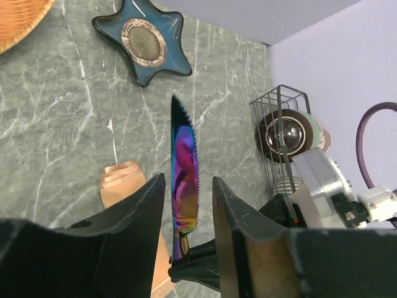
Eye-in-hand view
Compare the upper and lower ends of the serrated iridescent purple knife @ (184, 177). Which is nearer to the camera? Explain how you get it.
Ends: upper (183, 96); lower (185, 263)
Axis, lower to upper (right, down, forward): x=0.03, y=-0.81, z=-0.58
Result: upper
